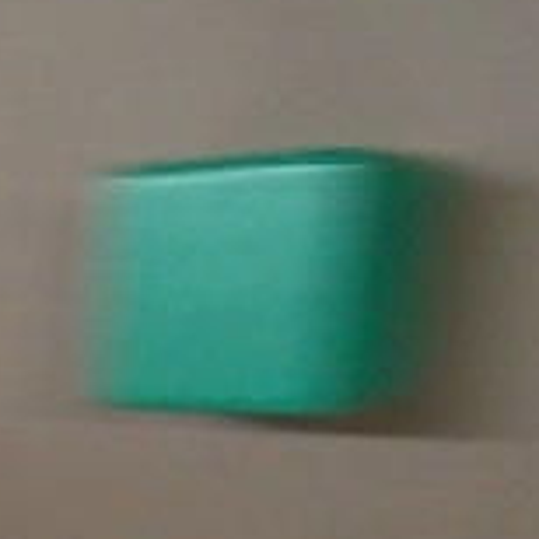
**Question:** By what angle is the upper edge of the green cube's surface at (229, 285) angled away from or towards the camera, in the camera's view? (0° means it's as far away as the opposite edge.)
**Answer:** 1° towards the camera

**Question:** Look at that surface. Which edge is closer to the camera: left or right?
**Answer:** The right edge

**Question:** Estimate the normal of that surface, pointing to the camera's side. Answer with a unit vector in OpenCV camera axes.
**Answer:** (-0.30, 0.00, -0.95)

